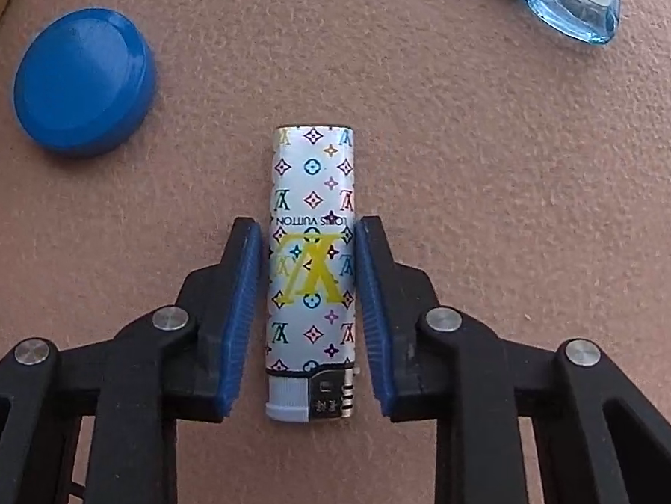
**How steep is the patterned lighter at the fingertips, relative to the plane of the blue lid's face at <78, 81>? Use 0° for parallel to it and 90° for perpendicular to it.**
1 degree

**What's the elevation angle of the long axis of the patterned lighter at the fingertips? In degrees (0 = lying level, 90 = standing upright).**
0 degrees

